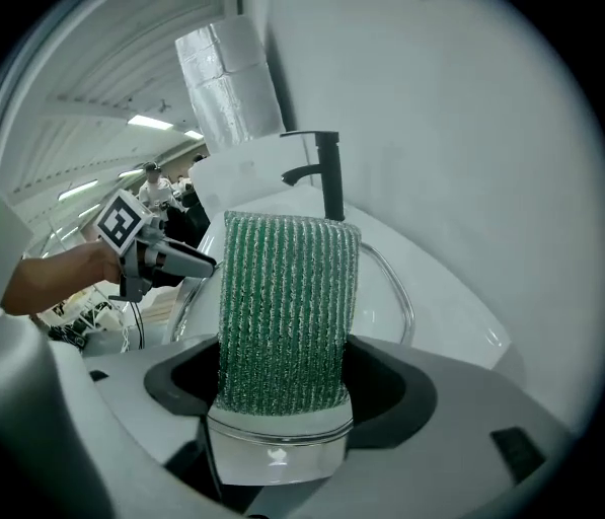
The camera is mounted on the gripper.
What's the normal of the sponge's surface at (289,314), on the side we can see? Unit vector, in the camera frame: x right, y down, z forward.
[0.22, -0.14, -0.96]
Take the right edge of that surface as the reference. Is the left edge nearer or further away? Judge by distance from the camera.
Nearer.
